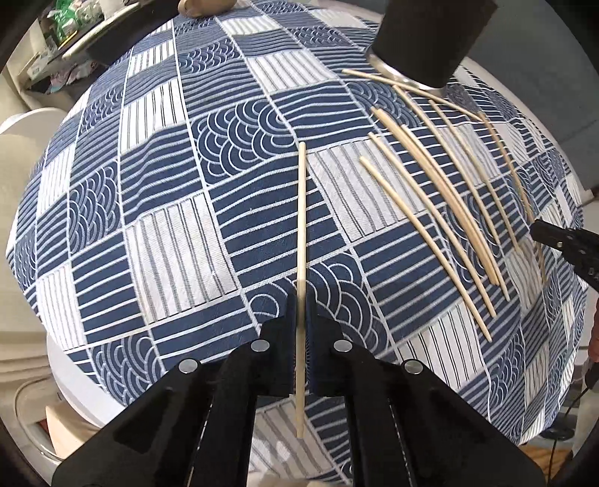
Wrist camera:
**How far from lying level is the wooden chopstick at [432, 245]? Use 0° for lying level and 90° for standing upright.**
0 degrees

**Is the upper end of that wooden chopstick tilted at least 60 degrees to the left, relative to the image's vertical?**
No

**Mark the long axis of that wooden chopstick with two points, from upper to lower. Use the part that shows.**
[359, 157] and [489, 341]

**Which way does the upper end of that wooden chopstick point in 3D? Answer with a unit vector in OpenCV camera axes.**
x=-0.62, y=-0.77, z=0.13

